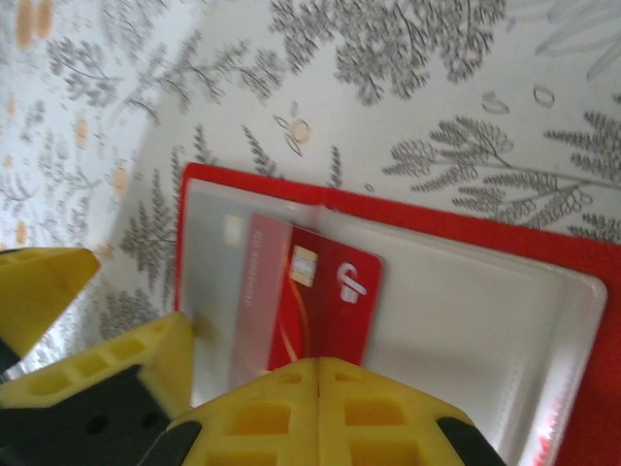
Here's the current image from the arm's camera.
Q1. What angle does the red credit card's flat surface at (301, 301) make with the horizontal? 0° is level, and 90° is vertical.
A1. 1°

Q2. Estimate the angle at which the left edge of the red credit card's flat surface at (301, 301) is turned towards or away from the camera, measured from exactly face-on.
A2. 40° away from the camera

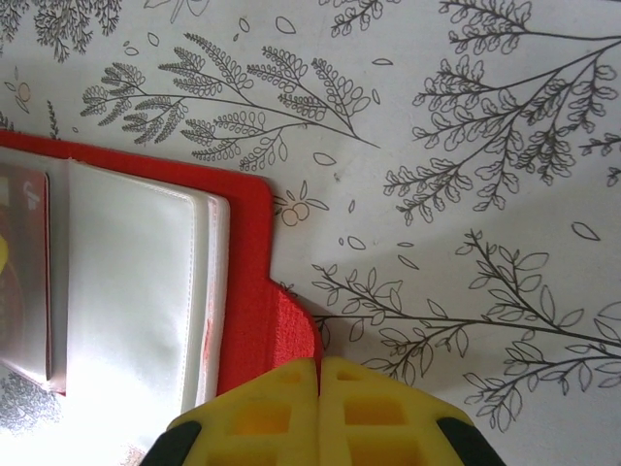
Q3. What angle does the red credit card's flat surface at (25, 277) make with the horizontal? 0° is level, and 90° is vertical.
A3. 1°

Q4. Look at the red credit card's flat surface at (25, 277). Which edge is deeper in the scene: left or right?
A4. the left edge

